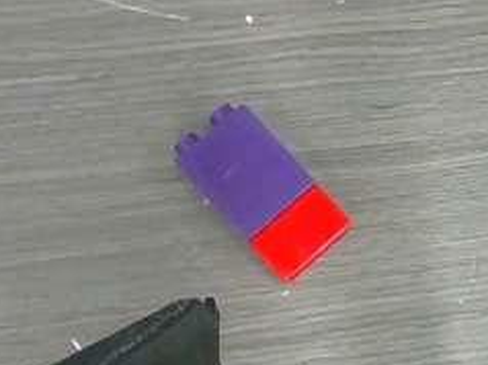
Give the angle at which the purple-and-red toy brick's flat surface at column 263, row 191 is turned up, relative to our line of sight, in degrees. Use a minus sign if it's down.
8

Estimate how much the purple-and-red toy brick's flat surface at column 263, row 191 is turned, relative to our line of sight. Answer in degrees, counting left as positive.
3

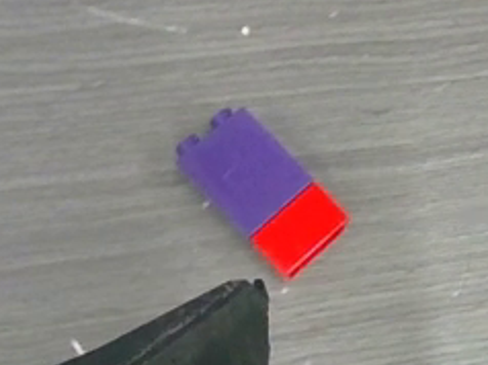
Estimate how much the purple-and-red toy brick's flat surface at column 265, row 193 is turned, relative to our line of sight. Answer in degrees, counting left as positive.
2

